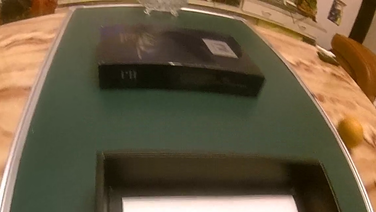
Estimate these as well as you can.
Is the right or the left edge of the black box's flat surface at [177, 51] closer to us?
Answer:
Left
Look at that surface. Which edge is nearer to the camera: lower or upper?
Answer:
Lower
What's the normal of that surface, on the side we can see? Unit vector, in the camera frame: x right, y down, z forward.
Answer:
x=0.21, y=-0.76, z=-0.62
